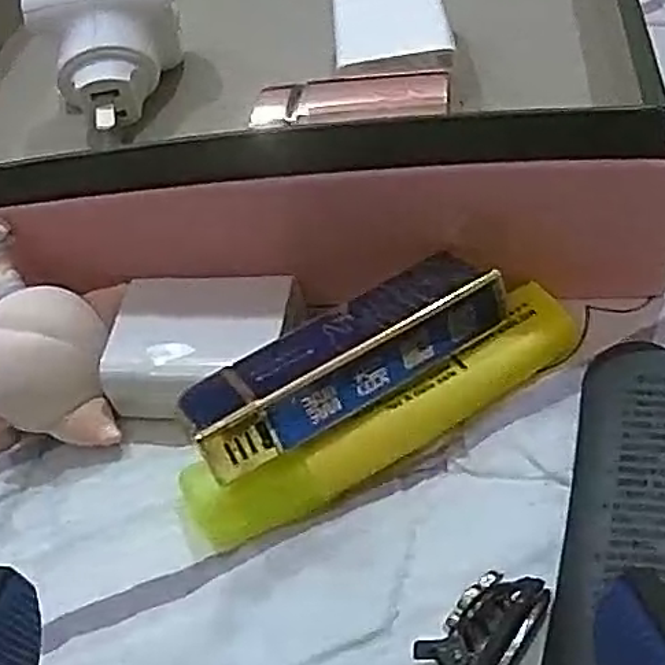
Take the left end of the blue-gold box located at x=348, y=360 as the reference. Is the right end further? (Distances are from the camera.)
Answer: Yep.
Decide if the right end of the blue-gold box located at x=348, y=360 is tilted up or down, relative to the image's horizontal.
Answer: Up.
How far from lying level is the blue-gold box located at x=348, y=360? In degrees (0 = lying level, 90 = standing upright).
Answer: 4°.
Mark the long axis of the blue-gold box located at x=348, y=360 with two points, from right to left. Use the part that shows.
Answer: x=499, y=272 and x=198, y=447
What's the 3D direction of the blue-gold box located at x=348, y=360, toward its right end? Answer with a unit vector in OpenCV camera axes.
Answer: [0.84, -0.48, 0.24]
